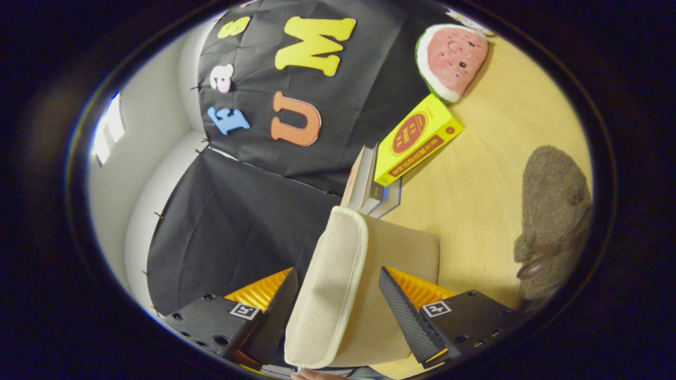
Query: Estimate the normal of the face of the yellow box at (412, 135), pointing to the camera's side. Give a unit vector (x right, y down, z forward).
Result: x=-0.89, y=-0.39, z=-0.22
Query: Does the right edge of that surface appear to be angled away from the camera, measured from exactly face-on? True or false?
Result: false
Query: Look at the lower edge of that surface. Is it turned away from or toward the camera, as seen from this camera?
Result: toward
